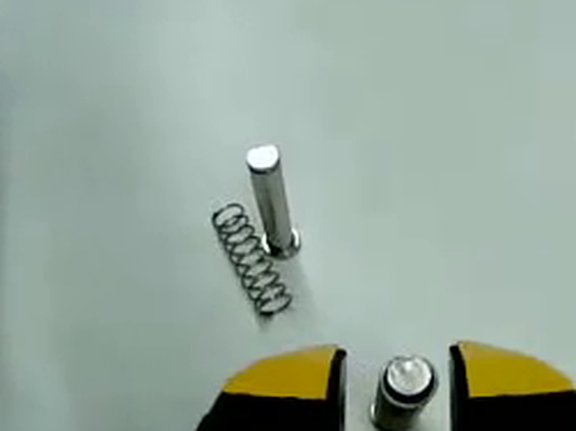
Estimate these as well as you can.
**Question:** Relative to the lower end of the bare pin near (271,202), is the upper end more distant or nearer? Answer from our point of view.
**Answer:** nearer

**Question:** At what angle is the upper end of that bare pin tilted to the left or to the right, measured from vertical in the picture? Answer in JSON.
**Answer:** {"direction": "left", "degrees": 12}

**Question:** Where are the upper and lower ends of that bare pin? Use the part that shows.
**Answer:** (260,146) and (284,258)

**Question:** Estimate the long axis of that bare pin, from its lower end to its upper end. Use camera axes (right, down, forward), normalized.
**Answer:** (-0.10, -0.56, -0.82)

